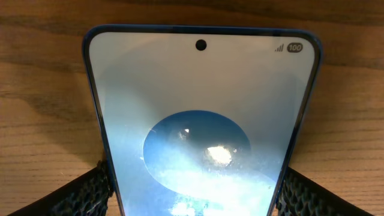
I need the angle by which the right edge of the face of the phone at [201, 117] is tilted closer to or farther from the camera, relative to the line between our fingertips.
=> 0 degrees
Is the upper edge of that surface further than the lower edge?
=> No
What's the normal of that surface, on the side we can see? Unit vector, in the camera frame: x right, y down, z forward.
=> x=-0.02, y=0.42, z=-0.91
